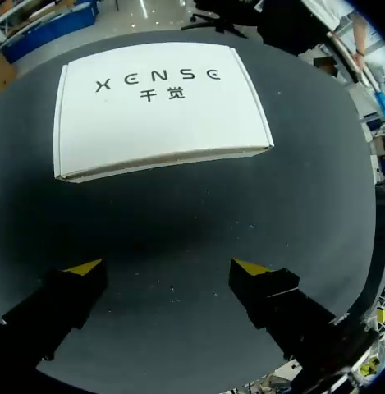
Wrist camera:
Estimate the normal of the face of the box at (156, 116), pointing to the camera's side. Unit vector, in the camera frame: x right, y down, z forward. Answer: [0.19, -0.02, -0.98]
